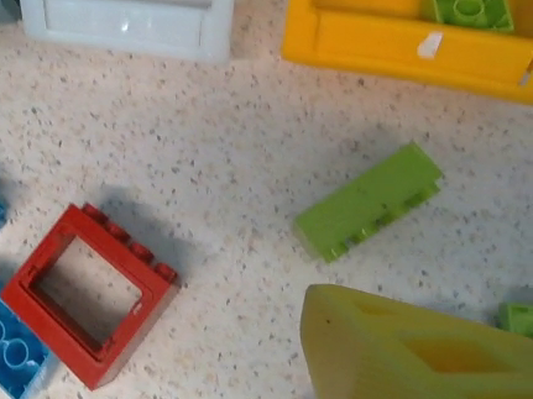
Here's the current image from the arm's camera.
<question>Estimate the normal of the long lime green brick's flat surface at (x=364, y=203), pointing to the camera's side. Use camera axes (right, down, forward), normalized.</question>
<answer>(0.01, -0.19, -0.98)</answer>
